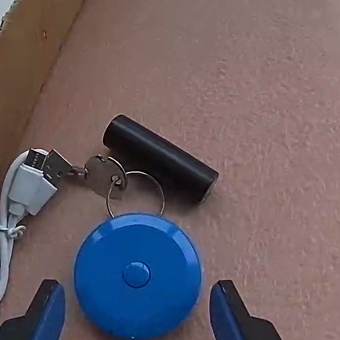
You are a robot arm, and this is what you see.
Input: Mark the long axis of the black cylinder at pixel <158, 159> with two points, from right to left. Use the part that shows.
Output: <208, 194> and <108, 125>
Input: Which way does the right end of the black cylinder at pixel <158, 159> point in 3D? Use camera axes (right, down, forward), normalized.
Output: [0.81, 0.56, -0.18]
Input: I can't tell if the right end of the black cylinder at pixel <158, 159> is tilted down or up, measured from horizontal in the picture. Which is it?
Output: down
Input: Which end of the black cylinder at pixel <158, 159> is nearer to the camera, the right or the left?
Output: right
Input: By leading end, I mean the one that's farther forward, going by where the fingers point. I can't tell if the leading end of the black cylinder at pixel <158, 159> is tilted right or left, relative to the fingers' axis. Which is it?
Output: left
